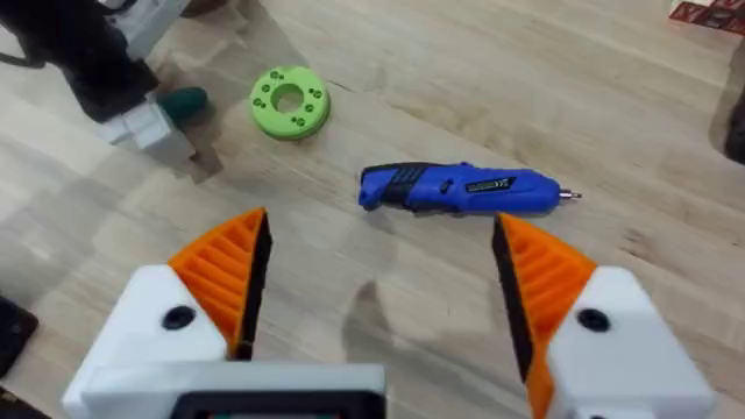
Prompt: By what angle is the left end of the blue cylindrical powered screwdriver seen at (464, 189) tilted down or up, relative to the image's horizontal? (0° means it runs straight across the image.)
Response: 5° up.

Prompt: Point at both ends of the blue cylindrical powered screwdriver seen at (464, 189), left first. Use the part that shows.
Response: (360, 181) and (580, 199)

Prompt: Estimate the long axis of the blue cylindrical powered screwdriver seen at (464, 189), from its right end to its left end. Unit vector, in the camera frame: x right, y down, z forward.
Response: x=-0.99, y=-0.09, z=0.13

